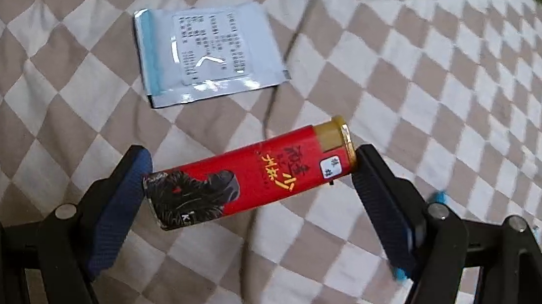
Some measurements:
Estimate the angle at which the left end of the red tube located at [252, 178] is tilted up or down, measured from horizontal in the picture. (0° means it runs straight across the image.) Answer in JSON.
{"direction": "down", "degrees": 17}
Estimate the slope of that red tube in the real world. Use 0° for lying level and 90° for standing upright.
18°
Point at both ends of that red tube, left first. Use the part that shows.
[149, 206] and [353, 142]
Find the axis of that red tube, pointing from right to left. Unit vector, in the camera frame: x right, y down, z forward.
(-0.94, 0.32, 0.05)
